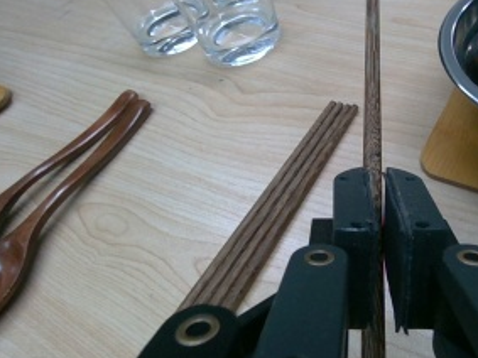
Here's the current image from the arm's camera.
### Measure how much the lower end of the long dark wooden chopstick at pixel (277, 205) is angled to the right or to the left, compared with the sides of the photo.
34 degrees left.

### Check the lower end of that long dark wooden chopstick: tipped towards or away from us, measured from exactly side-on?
Towards.

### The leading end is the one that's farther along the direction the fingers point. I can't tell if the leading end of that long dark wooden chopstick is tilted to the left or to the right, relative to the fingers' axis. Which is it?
Right.

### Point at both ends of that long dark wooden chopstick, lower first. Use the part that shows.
(200, 320) and (348, 101)

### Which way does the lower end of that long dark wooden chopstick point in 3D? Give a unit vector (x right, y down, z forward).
x=-0.57, y=0.77, z=-0.30

